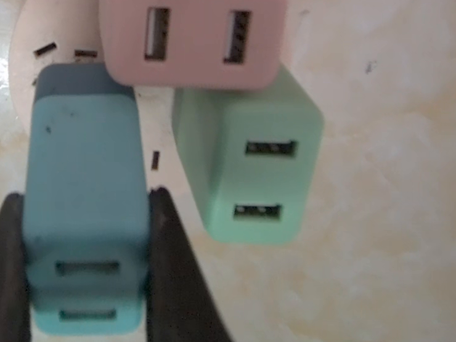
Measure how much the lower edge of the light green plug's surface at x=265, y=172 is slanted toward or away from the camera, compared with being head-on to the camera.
Away from the camera by 40 degrees

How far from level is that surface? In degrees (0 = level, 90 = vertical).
1 degree

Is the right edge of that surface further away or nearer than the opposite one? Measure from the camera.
Further away

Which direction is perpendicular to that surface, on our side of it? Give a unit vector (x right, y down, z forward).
[0.25, 0.62, -0.74]

